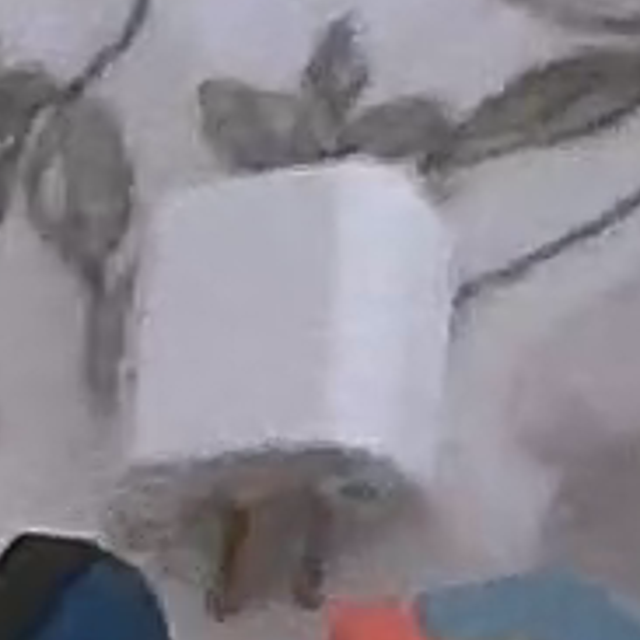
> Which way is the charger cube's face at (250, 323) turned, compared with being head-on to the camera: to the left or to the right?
To the left
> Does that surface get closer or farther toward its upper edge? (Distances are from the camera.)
Farther
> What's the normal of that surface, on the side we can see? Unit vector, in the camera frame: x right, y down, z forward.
(-0.44, -0.47, -0.76)
